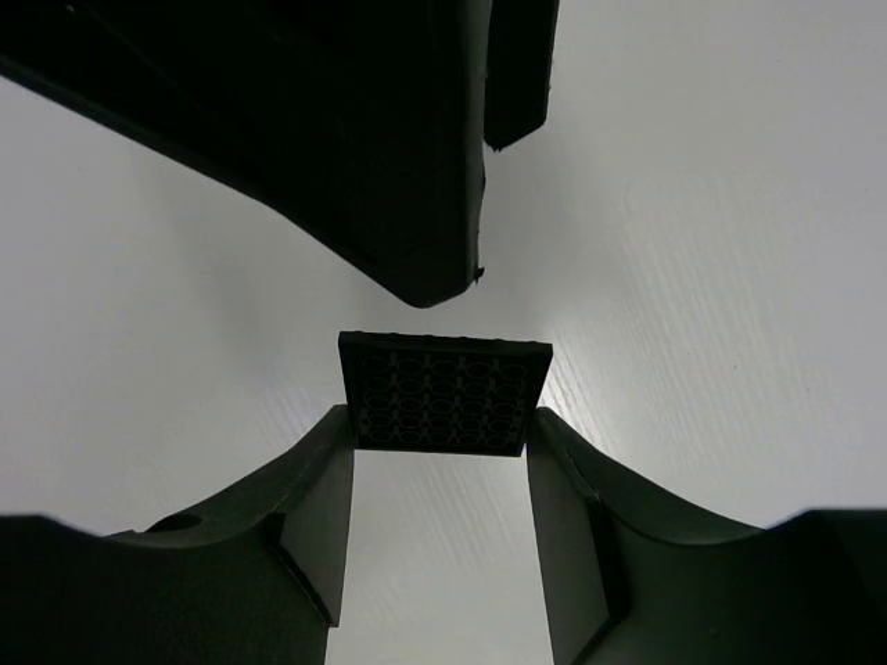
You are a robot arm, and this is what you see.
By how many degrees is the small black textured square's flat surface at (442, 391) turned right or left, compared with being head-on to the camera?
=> 0°
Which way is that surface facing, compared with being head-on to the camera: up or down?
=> down
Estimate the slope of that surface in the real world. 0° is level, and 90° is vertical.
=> 36°
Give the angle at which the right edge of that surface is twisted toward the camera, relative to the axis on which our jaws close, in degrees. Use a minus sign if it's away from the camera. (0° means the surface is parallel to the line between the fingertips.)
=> 0
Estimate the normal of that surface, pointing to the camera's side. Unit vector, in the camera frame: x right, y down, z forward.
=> (0.00, 0.72, -0.70)
